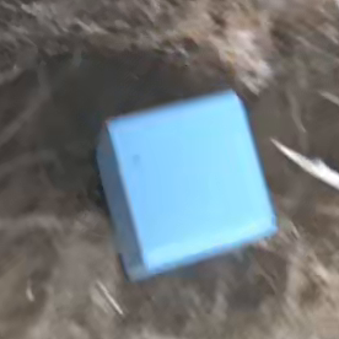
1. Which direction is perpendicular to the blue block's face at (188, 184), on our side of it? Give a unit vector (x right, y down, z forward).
(0.16, -0.19, -0.97)
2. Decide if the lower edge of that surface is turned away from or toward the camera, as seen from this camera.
Toward.
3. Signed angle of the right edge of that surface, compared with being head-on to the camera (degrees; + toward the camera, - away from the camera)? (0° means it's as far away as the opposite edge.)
-11
